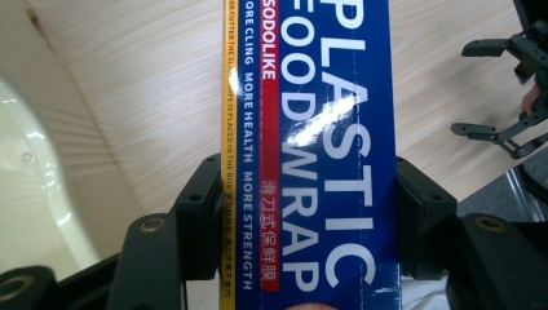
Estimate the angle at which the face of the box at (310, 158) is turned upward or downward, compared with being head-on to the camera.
Upward by 6 degrees.
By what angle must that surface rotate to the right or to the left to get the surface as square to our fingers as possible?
Turn it to the left by 3 degrees.
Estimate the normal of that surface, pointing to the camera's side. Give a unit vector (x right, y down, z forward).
(0.05, -0.11, -0.99)
